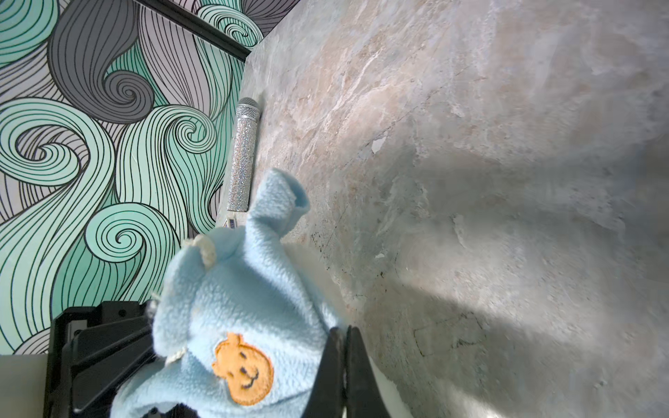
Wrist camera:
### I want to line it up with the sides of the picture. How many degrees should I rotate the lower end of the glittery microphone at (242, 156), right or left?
Turn it right by 7 degrees

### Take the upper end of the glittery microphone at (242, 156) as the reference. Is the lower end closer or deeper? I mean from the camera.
Closer

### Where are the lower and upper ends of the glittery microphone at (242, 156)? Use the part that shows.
(236, 211) and (249, 98)

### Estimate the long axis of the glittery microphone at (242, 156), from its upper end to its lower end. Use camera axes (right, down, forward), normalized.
[-0.08, 0.99, -0.09]

